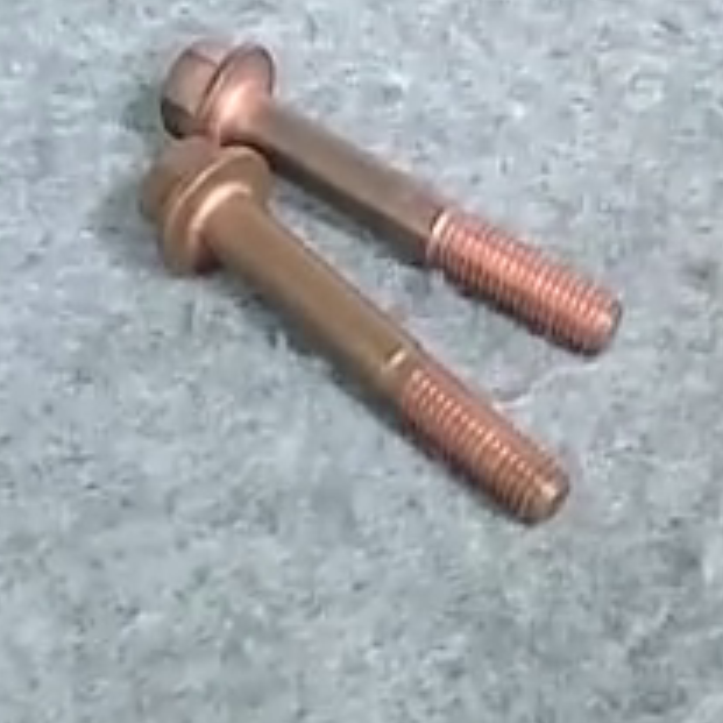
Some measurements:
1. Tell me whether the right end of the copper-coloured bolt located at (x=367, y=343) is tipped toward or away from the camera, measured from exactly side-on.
toward
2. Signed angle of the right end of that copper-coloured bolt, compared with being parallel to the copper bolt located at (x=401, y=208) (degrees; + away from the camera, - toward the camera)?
-8
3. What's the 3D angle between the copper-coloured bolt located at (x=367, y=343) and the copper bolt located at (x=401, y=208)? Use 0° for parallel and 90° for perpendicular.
12°
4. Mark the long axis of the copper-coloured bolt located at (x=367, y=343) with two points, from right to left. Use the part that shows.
(x=556, y=509) and (x=159, y=159)
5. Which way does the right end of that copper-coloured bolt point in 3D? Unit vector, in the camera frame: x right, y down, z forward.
x=0.70, y=0.60, z=-0.40
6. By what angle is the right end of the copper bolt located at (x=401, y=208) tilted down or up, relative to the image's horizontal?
down by 33°
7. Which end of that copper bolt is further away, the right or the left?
left
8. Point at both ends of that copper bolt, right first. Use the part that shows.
(x=609, y=340) and (x=173, y=62)
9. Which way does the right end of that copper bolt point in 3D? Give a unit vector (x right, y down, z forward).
x=0.82, y=0.50, z=-0.27
